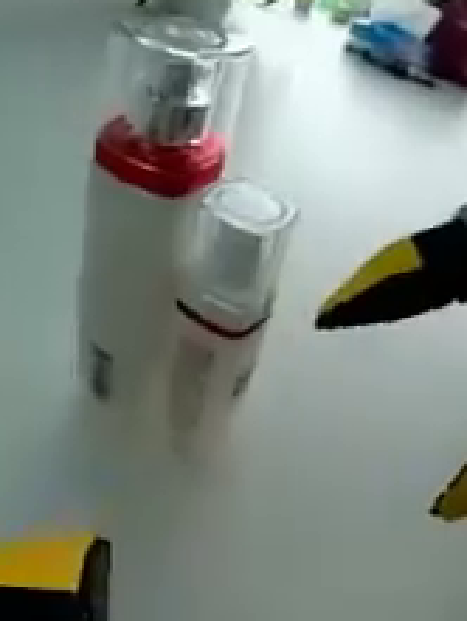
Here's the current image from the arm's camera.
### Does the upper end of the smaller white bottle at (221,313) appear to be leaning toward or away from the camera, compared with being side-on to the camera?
toward

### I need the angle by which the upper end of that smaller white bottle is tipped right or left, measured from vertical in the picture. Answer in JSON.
{"direction": "right", "degrees": 13}

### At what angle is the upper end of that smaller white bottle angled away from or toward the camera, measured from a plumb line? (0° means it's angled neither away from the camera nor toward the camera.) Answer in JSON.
{"direction": "away", "degrees": 7}

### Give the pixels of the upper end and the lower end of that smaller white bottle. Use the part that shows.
(252,182) and (192,445)

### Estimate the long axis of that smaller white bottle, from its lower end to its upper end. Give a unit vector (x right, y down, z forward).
[0.20, -0.83, -0.52]

